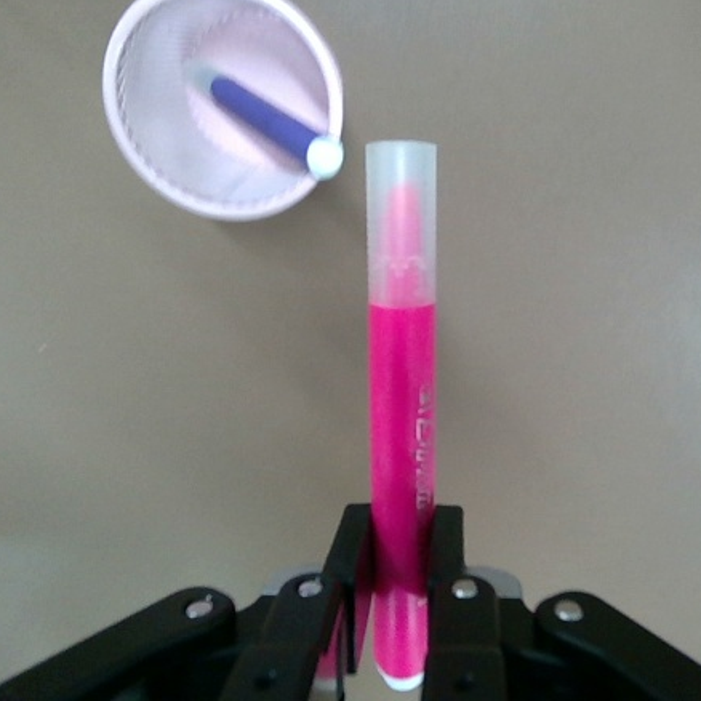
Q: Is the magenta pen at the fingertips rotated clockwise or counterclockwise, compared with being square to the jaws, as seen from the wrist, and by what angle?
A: 1° clockwise
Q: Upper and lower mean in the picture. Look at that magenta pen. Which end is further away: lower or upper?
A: The lower end
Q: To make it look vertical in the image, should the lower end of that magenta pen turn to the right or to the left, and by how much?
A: 0°
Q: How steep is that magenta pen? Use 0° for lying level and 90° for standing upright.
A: 16°
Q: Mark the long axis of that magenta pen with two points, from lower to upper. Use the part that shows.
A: (x=402, y=689) and (x=401, y=141)
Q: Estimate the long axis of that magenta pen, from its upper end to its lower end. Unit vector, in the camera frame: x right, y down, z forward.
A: x=0.02, y=0.98, z=0.18
